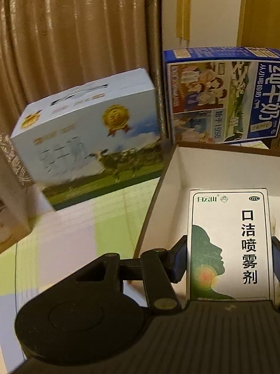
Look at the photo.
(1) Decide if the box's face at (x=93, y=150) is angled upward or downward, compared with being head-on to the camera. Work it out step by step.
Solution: Normal (right, down, forward): [0.20, 0.69, -0.70]
Result: Downward
